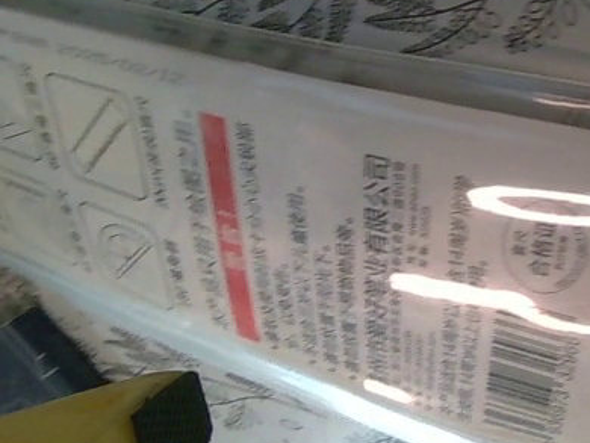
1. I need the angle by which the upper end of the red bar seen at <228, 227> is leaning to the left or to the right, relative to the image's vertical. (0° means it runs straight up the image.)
9 degrees left
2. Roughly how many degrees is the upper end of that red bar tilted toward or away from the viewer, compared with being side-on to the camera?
30 degrees toward
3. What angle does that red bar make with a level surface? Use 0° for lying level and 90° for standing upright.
2 degrees
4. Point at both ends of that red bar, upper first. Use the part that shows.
<210, 113> and <246, 343>
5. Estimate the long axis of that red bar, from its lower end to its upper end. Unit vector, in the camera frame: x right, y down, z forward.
(-0.09, -0.86, -0.49)
